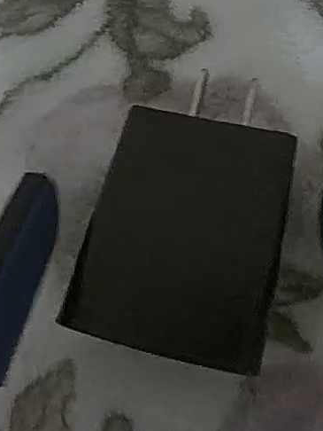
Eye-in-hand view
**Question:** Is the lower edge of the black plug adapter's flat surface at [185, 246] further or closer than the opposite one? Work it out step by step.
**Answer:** Normal (right, down, forward): (-0.19, -0.21, -0.96)
Result: Closer

